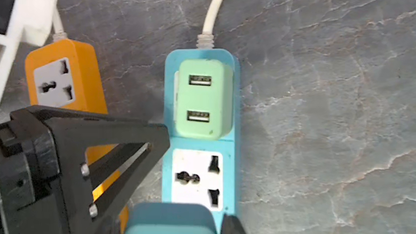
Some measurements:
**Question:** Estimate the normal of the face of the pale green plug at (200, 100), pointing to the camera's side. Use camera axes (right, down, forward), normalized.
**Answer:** [-0.20, 0.05, -0.98]

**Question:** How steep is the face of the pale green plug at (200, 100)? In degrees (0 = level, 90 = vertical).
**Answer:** 1 degree

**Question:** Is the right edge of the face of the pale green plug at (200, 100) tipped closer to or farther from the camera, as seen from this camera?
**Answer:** closer to the camera

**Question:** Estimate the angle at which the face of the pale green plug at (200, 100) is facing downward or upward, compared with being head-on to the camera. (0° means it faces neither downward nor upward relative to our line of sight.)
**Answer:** 1 degree downward

